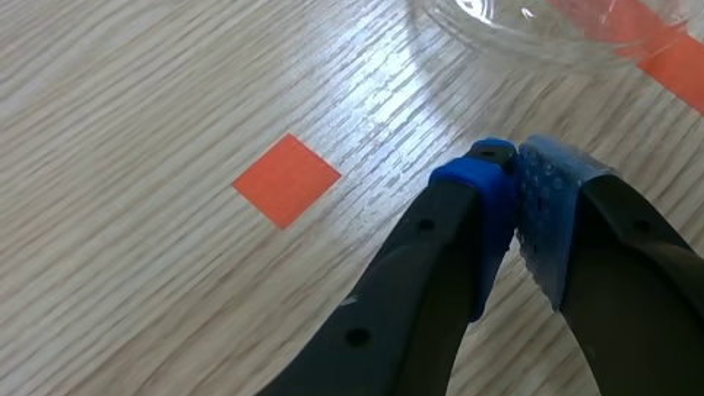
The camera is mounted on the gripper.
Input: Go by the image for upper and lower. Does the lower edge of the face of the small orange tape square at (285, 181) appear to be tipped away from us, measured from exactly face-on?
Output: no
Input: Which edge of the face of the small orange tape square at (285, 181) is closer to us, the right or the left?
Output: right
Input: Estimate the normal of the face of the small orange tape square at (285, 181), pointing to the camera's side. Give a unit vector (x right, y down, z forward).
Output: [-0.18, -0.36, -0.92]
